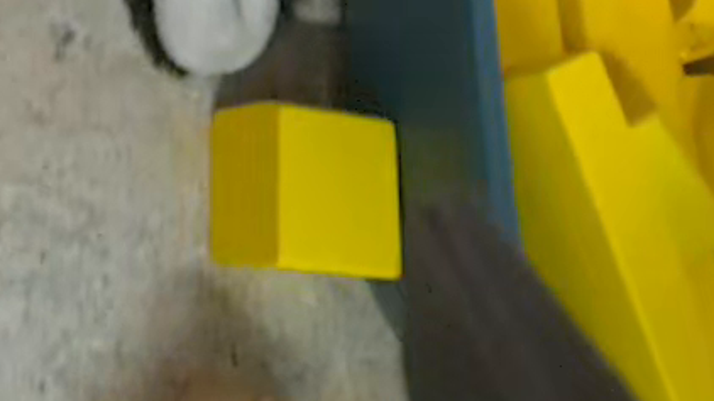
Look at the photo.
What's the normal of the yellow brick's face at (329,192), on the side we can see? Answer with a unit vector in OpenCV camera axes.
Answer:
[0.58, -0.04, -0.81]
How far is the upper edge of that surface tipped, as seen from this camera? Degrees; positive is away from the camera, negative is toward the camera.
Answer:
3
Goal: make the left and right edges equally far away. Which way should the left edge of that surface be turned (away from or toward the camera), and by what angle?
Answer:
turn it away from the camera by 34°
